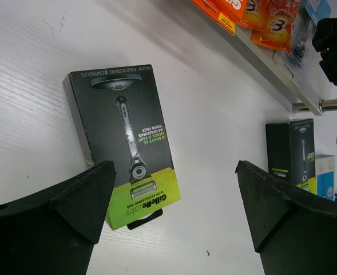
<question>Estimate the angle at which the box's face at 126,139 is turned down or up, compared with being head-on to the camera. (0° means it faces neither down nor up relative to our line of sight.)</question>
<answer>Down by 2 deg.</answer>
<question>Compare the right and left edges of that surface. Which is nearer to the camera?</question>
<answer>Left.</answer>
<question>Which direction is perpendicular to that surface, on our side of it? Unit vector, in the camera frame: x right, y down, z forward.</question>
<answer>x=0.49, y=0.03, z=-0.87</answer>
